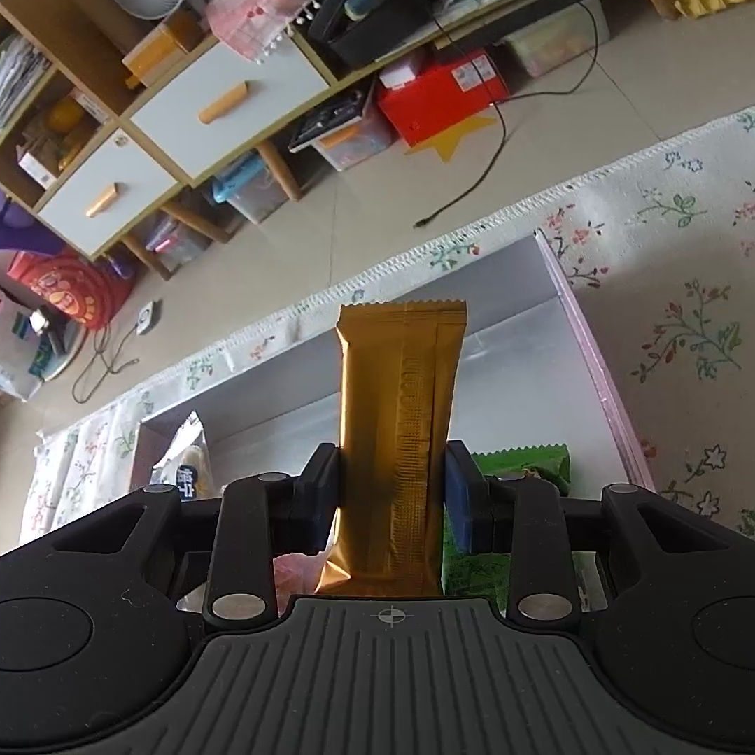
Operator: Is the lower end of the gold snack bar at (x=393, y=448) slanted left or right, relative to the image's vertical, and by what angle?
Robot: 2 degrees left.
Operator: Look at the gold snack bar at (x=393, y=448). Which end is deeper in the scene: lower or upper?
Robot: Lower.
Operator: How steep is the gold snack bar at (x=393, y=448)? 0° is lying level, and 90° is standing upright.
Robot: 29 degrees.
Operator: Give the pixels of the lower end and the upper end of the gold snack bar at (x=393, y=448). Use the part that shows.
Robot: (x=387, y=600) and (x=398, y=296)
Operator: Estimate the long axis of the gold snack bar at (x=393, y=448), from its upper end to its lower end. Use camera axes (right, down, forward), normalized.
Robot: (-0.03, 1.00, 0.08)
